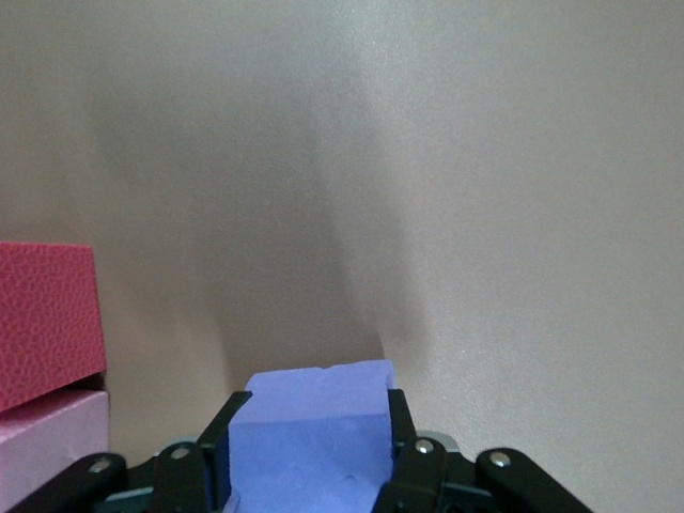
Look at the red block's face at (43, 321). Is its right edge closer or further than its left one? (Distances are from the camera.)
further
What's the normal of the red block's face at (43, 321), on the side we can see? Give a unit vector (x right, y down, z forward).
(0.99, -0.15, -0.04)
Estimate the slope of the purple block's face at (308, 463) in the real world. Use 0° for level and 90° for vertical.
7°
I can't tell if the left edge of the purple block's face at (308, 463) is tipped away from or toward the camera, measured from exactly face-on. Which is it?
away from the camera
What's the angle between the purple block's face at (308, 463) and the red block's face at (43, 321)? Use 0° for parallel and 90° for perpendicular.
88°
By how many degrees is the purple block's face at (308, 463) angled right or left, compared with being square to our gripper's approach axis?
left by 6°
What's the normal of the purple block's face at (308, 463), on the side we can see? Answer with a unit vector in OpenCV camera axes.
(-0.10, -0.15, -0.98)
